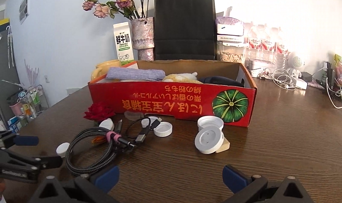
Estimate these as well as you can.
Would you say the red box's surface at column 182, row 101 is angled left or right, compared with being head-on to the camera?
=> left
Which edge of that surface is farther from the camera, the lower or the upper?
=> lower
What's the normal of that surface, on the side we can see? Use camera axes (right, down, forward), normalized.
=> x=-0.29, y=0.45, z=-0.84
